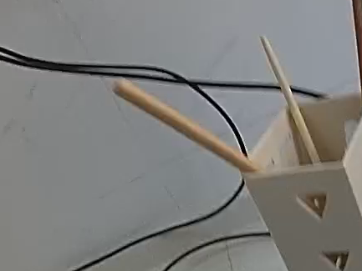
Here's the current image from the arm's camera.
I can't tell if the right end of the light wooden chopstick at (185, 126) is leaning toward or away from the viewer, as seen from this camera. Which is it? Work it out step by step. Ends: right (256, 172); left (114, 82)
Axis, left to right (right, down, forward): x=0.76, y=0.48, z=0.43
Result: Away.
